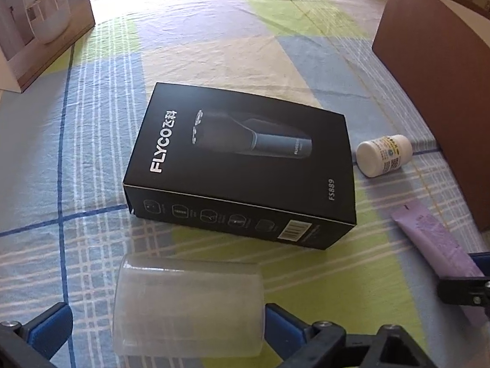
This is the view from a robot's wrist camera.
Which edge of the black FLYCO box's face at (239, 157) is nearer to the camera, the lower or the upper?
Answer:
The lower edge.
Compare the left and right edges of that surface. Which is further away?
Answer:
The right edge.
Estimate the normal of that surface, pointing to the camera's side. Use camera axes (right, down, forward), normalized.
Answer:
(0.15, -0.48, -0.86)
